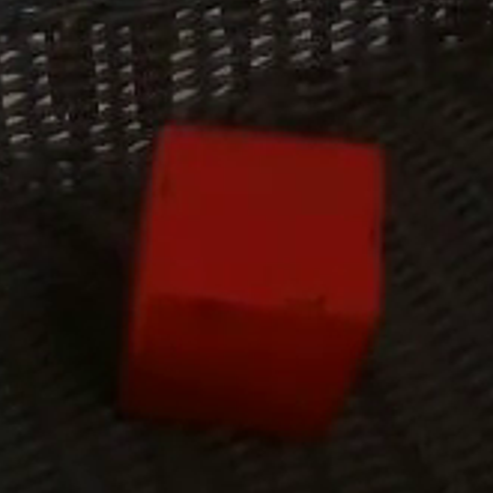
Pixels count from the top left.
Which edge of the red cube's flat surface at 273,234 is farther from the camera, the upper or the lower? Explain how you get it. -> Normal (right, down, forward): [0.18, -0.59, -0.79]
Result: upper
